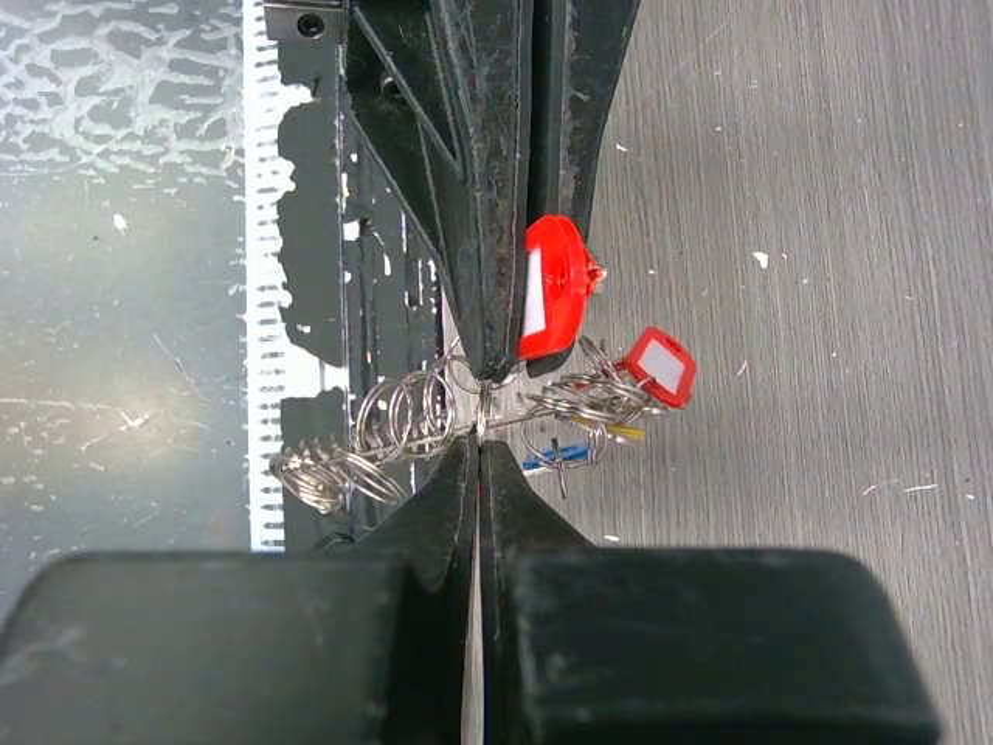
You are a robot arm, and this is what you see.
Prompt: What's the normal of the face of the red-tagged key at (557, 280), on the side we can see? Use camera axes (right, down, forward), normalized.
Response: (-0.94, 0.11, -0.33)

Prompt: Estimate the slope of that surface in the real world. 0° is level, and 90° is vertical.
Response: 64°

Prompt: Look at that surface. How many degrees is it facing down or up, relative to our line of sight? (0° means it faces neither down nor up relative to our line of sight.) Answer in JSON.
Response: {"direction": "down", "degrees": 7}

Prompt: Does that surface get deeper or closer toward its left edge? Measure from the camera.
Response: deeper

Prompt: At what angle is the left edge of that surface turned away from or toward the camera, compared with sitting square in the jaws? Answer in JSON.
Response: {"direction": "away", "degrees": 70}

